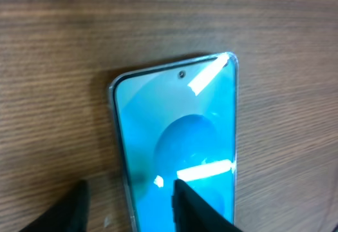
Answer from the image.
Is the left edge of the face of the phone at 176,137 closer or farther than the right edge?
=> closer
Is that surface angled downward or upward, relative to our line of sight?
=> downward
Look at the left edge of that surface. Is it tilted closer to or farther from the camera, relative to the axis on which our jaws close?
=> closer to the camera
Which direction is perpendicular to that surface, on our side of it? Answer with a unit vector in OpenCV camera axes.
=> x=0.54, y=0.23, z=-0.81
